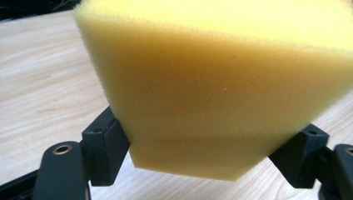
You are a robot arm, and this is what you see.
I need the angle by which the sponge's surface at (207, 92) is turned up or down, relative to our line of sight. 48° down.
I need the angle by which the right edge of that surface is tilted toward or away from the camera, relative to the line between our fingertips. 8° toward.
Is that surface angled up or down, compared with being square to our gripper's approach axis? Down.
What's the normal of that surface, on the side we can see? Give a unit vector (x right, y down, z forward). (-0.14, 0.78, -0.62)
